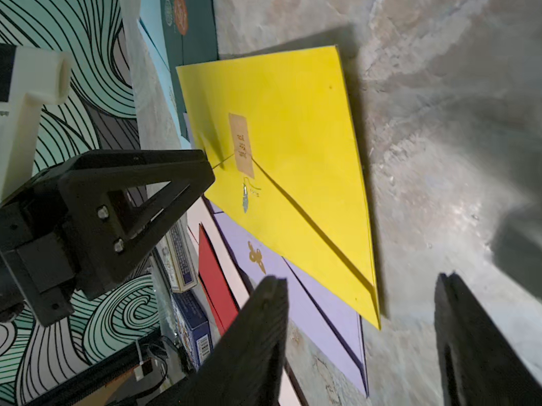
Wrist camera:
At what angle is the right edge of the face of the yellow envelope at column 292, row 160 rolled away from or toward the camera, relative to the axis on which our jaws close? toward by 47 degrees
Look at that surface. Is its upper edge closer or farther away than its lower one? closer
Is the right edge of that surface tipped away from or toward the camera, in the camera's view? toward
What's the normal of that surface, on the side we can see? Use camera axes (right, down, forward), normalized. x=-0.86, y=0.32, z=-0.39
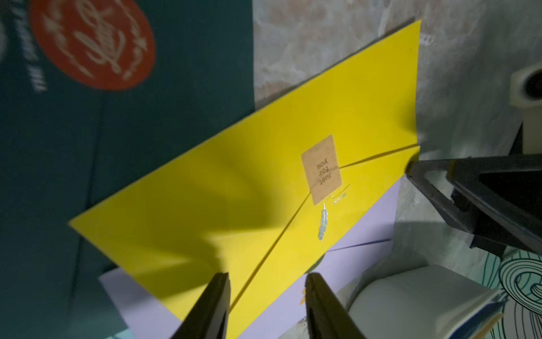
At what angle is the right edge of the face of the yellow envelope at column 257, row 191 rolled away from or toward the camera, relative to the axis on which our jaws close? away by 28 degrees
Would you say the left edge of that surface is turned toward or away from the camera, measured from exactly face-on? toward
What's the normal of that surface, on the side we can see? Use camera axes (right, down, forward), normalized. x=0.49, y=0.26, z=-0.83
